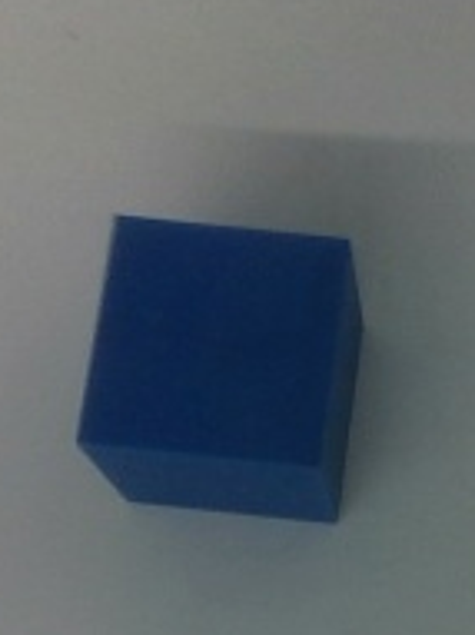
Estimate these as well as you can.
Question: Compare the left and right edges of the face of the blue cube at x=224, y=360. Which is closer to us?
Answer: the right edge

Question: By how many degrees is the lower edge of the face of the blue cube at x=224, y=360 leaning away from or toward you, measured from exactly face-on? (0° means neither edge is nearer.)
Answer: toward me by 19°

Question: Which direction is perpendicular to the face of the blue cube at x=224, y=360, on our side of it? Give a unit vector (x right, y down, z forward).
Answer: x=-0.16, y=-0.35, z=-0.92

